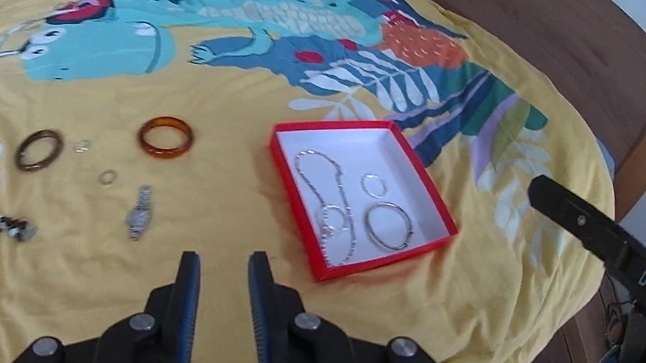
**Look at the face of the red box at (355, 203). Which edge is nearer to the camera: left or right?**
Left

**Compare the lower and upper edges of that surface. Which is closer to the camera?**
Lower

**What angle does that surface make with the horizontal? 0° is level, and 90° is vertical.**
1°

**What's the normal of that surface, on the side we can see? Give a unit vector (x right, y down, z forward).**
[0.31, -0.61, -0.73]

